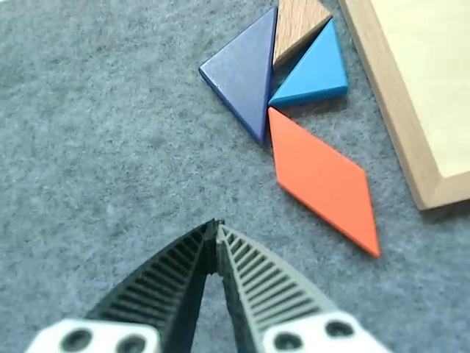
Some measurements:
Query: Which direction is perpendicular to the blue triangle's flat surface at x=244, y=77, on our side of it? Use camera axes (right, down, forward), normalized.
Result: [-0.20, -0.16, -0.97]
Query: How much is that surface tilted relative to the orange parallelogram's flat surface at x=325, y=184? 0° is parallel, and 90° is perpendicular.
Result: 1°.
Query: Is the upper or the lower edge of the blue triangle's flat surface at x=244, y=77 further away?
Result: Upper.
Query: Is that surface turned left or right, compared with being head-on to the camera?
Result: Left.
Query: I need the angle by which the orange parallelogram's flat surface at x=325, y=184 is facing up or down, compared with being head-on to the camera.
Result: Up by 8°.
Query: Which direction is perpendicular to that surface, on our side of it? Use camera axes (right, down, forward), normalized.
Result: [-0.22, -0.16, -0.96]
